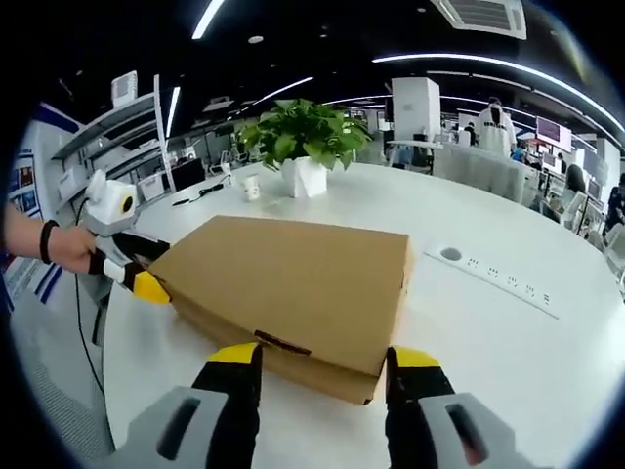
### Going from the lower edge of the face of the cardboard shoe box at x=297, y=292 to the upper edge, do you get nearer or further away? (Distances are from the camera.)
Further away.

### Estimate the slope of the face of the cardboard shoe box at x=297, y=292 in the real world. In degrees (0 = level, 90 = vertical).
3 deg.

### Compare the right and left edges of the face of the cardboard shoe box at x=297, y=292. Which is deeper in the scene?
The left edge.

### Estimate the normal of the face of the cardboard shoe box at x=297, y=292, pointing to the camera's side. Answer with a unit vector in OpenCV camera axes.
(-0.14, -0.84, -0.52)

